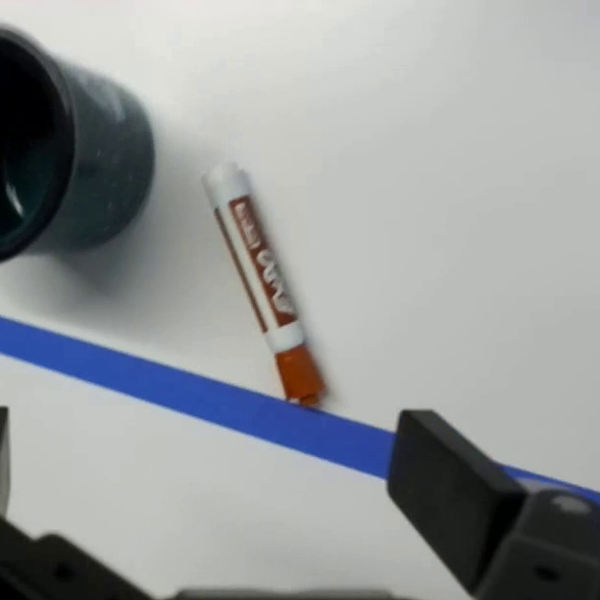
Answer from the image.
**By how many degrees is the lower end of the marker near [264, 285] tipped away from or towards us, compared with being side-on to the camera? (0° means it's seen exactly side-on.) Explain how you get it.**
Ends: lower [313, 405]; upper [216, 166]
Axis, upper to lower (right, down, forward): x=0.37, y=0.93, z=-0.02
Result: towards us by 3 degrees

